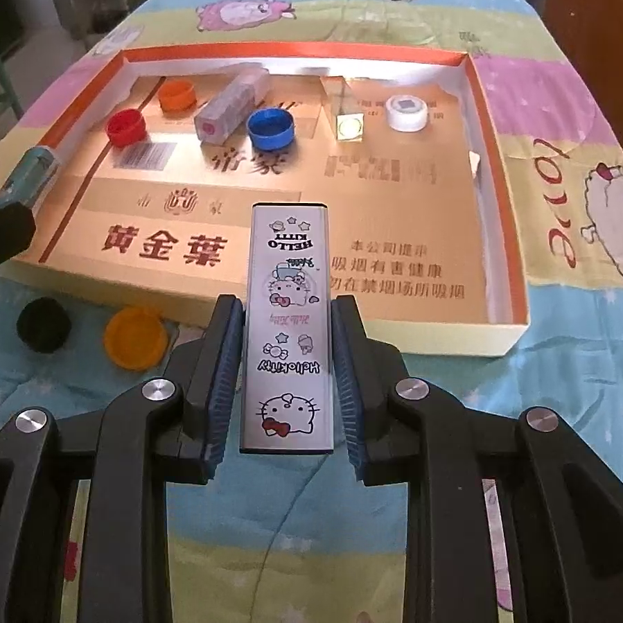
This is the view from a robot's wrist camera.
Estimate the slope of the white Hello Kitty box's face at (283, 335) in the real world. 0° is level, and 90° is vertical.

10°.

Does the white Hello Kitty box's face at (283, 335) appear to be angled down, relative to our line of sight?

No.

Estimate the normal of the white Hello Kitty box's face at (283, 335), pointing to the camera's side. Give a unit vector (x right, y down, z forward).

[0.03, -0.34, -0.94]

